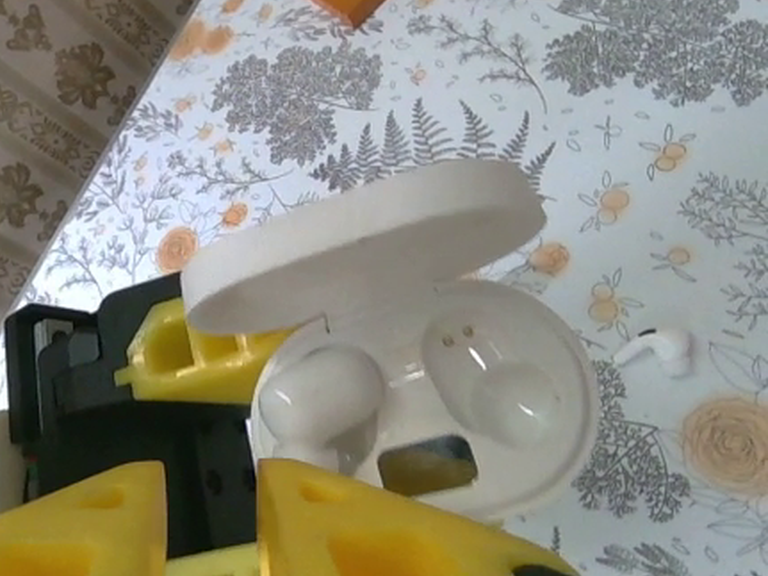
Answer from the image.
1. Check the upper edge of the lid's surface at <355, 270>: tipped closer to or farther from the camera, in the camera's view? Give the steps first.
Normal (right, down, forward): [0.30, 0.90, -0.32]
Result: closer
